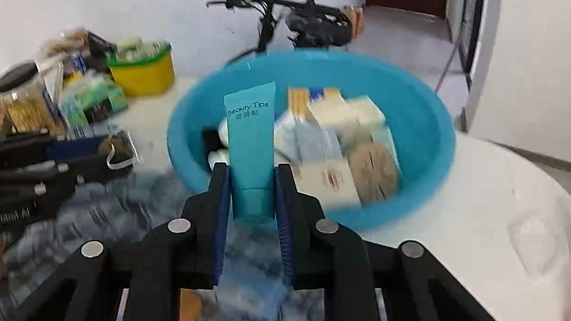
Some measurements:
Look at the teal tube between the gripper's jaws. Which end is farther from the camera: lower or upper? Upper.
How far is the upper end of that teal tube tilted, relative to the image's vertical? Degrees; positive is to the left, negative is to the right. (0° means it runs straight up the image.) 1
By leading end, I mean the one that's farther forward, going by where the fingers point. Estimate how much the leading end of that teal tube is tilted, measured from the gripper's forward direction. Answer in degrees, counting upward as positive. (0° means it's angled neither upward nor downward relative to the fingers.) 36
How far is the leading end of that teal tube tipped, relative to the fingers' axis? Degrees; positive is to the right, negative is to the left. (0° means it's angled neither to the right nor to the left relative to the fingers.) -1
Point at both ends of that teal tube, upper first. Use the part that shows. (x=249, y=82) and (x=251, y=220)
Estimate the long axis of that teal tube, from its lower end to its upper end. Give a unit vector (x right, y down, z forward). [-0.08, -0.89, 0.44]
